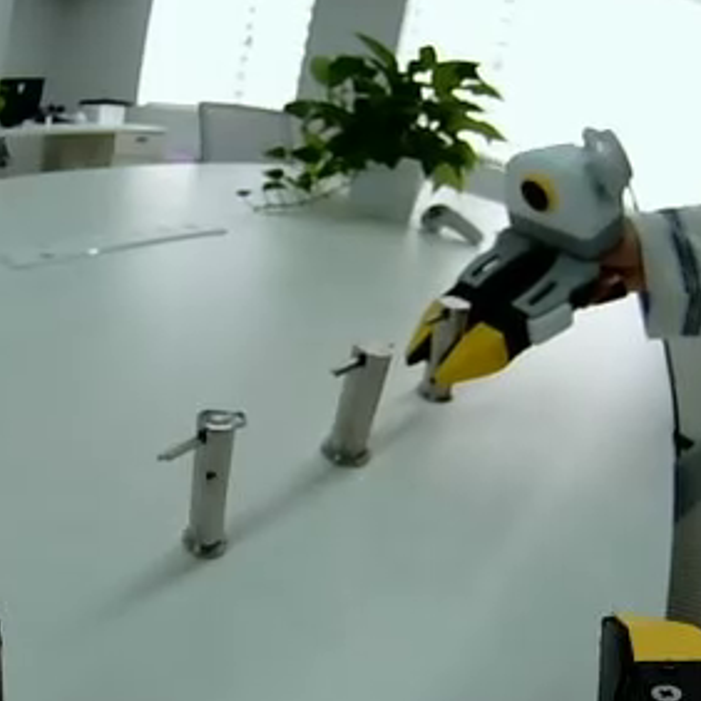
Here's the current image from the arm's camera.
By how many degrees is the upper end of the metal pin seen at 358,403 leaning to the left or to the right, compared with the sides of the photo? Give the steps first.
Ends: upper 374,341; lower 341,465
Result: 15 degrees to the right
